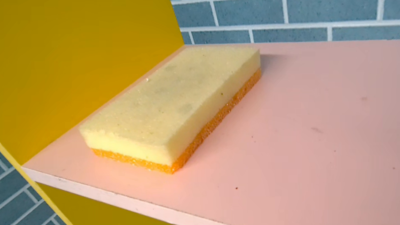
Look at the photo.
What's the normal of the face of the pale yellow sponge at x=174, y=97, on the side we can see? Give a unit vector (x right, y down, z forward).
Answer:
[-0.25, -0.84, -0.47]
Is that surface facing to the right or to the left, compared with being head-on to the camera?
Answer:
to the left
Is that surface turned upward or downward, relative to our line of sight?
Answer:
upward
